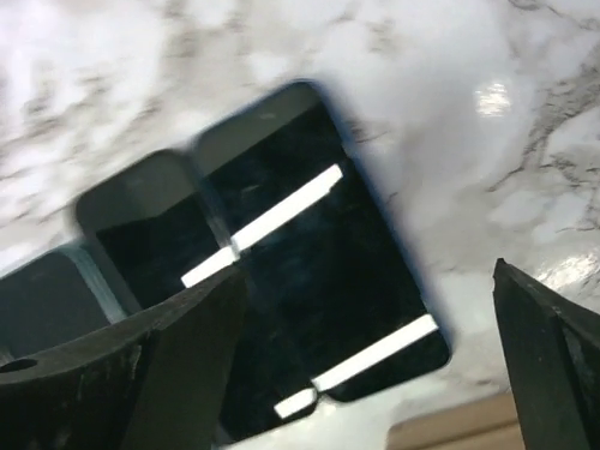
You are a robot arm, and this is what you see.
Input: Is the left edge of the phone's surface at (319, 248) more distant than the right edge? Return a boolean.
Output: true
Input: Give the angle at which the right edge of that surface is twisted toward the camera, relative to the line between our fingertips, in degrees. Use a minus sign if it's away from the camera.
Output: 6
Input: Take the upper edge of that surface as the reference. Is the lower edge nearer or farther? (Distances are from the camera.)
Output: farther
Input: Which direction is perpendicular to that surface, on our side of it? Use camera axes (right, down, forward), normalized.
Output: [-0.27, 0.22, -0.94]
